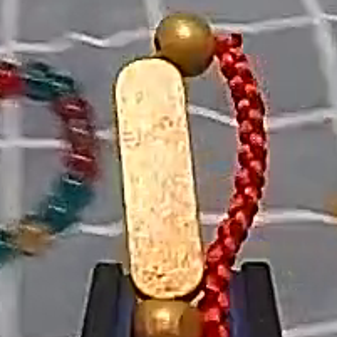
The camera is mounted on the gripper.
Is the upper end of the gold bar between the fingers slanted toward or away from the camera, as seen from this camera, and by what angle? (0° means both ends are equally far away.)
Away by 26 degrees
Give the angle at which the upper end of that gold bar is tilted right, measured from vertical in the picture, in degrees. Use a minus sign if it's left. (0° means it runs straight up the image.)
-8
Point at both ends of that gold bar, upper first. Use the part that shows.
(x=141, y=58) and (x=174, y=298)
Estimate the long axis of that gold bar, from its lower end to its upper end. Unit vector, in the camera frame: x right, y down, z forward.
x=-0.13, y=-0.89, z=0.43
